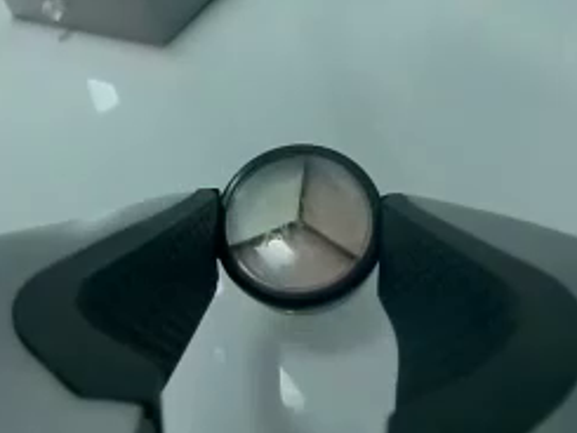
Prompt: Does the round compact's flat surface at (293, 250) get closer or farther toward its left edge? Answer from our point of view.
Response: farther

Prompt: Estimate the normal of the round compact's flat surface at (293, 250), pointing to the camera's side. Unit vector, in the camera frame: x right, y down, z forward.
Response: (-0.19, 0.07, -0.98)

